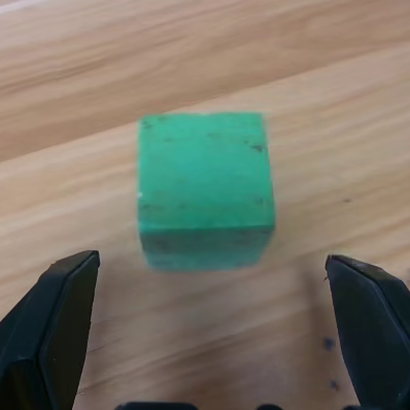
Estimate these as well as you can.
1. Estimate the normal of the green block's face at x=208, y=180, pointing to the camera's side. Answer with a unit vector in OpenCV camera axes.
[-0.01, -0.42, -0.91]
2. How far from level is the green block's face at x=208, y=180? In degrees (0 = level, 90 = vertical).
2°
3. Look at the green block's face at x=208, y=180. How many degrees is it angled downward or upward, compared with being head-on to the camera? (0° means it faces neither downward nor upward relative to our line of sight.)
upward by 28°
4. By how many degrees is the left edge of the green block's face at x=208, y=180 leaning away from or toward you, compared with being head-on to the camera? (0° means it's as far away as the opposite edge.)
0°
